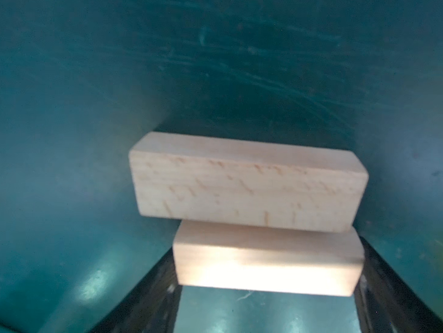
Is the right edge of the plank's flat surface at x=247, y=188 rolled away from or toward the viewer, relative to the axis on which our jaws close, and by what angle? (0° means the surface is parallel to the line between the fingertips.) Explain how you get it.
Normal (right, down, forward): (-0.17, 0.48, -0.86)
Line between the fingertips: (0.99, 0.01, -0.17)
Result: 1 degree toward
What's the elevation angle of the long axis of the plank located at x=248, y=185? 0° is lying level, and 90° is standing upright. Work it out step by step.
Ends: right x=368, y=199; left x=125, y=171
Axis, left to right (right, down, forward): (0.98, 0.12, -0.13)
Up: (-0.18, 0.53, -0.83)
Result: 0 degrees
